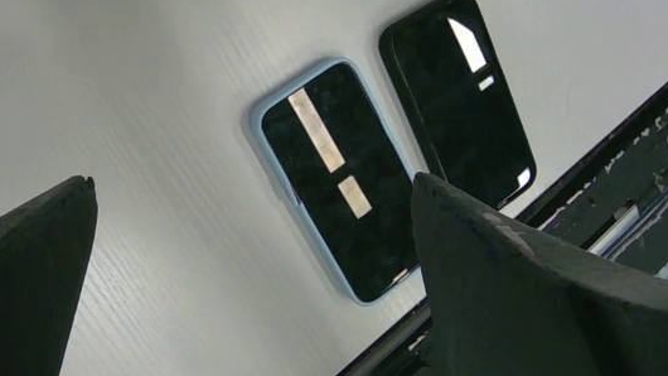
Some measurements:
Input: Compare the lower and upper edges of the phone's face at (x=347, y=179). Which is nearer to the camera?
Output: upper
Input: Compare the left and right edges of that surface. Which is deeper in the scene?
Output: right
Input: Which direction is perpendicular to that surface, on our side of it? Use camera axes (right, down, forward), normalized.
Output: [0.46, 0.19, -0.86]
